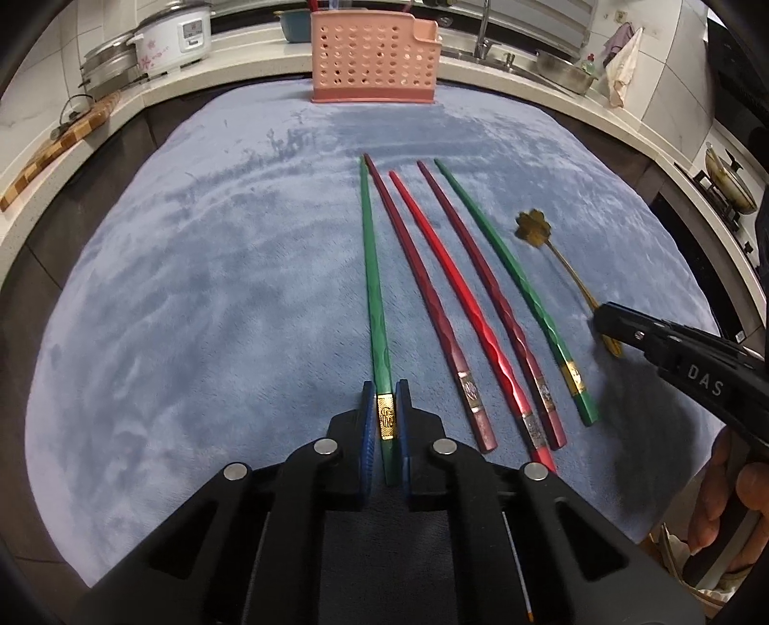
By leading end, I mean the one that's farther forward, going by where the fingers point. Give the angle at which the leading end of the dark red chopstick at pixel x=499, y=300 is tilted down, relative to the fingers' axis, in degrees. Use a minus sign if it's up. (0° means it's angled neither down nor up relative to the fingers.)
-44
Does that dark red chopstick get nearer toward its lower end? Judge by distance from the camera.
yes
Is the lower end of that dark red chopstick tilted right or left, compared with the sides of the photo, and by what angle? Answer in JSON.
{"direction": "right", "degrees": 27}
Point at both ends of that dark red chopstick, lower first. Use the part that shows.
x=560, y=447 and x=417, y=161
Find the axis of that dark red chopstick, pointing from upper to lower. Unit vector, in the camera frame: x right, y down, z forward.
(0.24, 0.83, -0.50)
